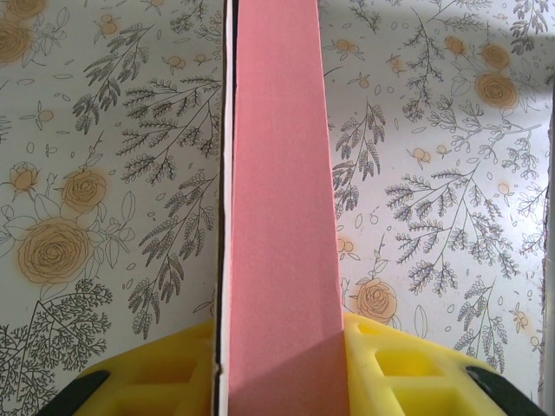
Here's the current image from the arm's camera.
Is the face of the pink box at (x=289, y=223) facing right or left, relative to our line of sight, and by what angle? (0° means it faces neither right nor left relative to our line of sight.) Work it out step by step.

Normal (right, down, forward): (0.12, -0.35, -0.93)
Result: 9 degrees right

